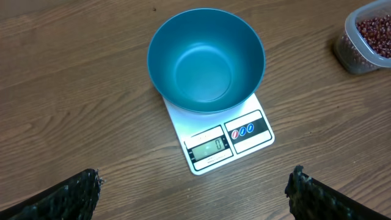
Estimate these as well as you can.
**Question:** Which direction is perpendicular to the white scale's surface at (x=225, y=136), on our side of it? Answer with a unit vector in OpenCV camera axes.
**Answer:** [0.04, -0.18, -0.98]

